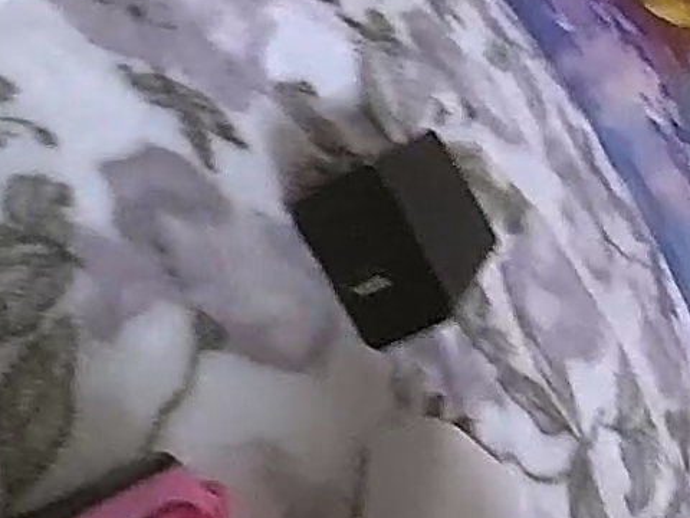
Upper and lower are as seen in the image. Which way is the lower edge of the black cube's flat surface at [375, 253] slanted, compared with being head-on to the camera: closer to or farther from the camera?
farther
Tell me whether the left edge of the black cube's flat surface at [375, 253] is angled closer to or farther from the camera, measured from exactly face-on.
farther
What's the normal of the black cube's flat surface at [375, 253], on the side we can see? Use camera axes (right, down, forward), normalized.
(-0.39, 0.32, -0.87)
